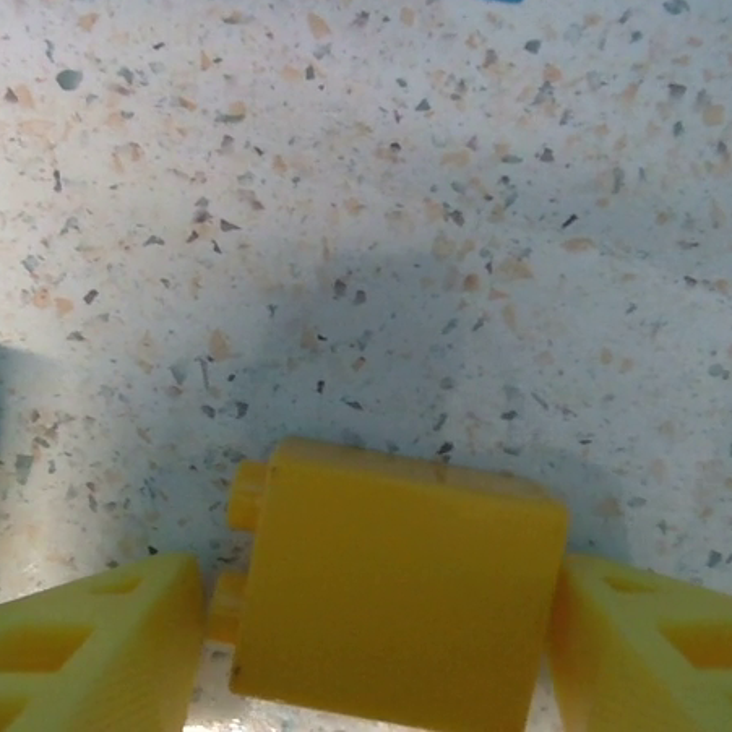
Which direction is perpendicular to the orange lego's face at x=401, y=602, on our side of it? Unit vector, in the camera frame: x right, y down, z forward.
(0.00, 0.06, -1.00)

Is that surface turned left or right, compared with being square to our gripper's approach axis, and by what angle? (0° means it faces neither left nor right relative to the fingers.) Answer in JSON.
{"direction": "none", "degrees": 0}

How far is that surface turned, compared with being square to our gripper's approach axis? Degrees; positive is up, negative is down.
24

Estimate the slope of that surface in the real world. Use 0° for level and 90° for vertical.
1°

